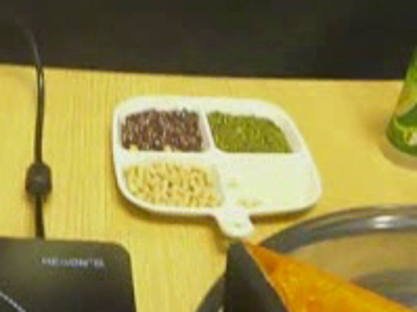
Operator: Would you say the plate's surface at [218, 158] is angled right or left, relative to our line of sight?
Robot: right
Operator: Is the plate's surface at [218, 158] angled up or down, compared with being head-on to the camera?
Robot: up
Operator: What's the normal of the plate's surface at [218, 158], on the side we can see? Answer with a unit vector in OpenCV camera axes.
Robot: (0.17, -0.76, -0.63)
